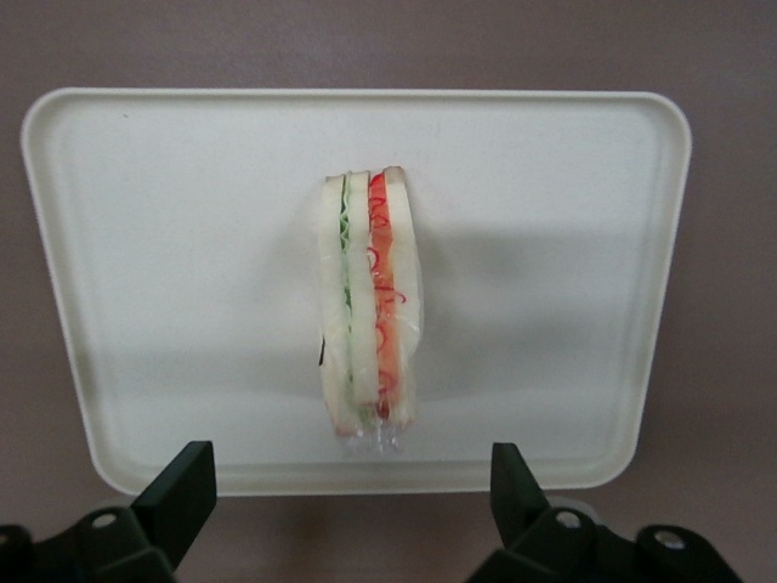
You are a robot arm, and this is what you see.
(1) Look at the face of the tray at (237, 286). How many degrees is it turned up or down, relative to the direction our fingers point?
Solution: 8 degrees down
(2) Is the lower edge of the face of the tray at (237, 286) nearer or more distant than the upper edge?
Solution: more distant
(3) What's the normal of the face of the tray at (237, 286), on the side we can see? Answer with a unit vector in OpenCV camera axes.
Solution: [0.02, 0.29, -0.96]
